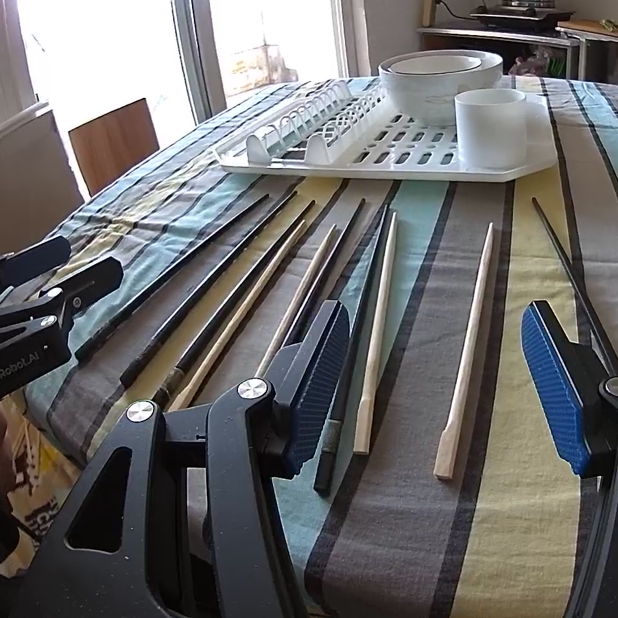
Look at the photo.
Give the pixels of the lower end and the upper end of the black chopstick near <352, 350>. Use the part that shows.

<319, 495> and <389, 203>

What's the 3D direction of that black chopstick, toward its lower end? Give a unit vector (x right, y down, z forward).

x=-0.28, y=0.71, z=-0.64

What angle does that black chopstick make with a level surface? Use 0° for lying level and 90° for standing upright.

0 degrees

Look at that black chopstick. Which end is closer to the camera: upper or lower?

the lower end

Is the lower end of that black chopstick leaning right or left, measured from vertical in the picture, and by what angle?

13 degrees left

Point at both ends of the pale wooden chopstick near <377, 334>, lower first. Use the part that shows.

<360, 454> and <396, 212>

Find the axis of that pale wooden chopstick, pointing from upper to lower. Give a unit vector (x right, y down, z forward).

x=-0.25, y=0.72, z=-0.65

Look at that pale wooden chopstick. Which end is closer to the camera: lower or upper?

the lower end

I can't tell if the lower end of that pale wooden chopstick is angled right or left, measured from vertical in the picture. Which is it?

left

